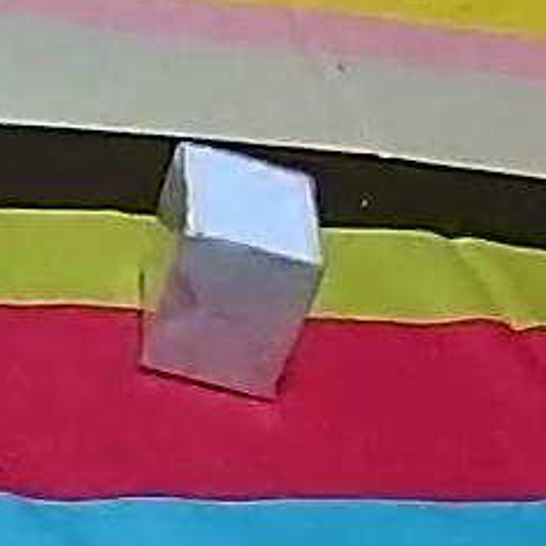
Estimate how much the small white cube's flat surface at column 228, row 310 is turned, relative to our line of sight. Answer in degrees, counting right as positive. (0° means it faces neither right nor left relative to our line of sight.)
3

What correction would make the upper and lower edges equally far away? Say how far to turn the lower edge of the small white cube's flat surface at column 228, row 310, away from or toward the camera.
Turn it 29° toward the camera.

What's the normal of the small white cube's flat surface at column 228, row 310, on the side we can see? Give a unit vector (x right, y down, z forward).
(0.07, 0.47, -0.88)

